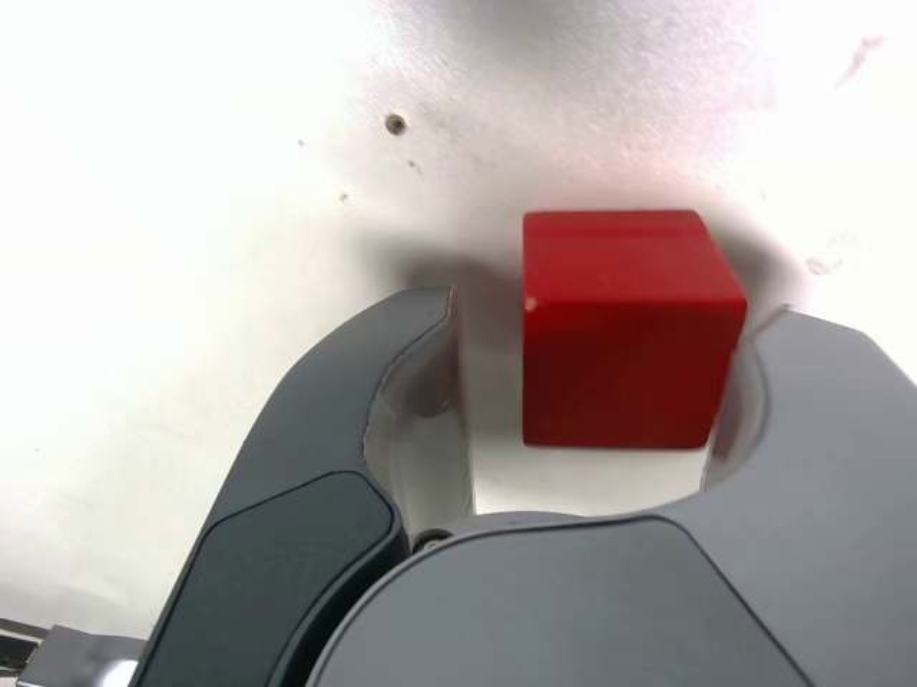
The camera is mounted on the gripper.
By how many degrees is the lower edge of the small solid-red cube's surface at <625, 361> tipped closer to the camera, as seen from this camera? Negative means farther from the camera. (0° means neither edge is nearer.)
-37

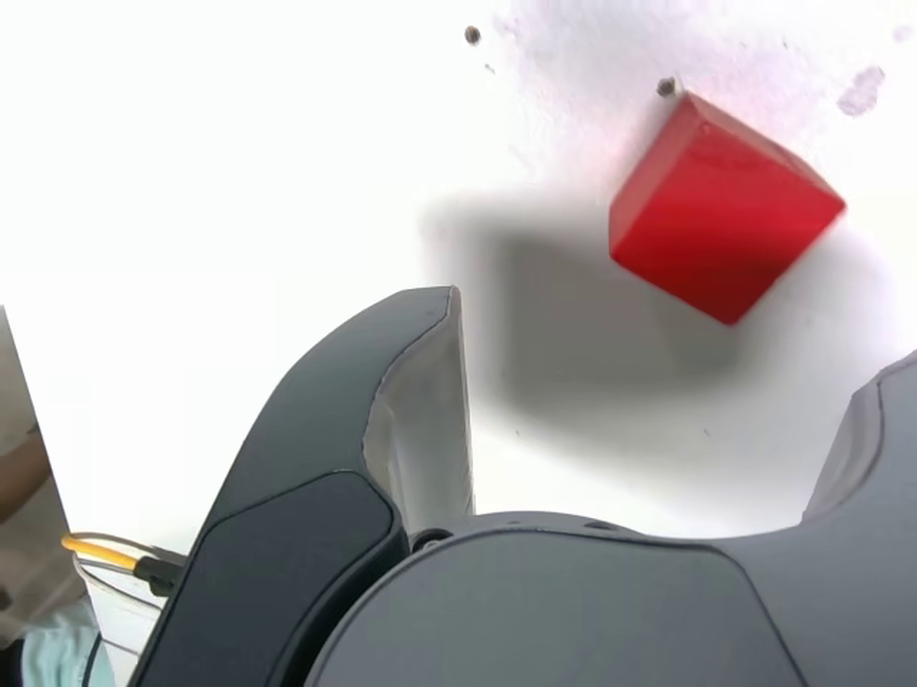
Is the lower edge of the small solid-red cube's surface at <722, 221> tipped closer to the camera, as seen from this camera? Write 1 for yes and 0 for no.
0

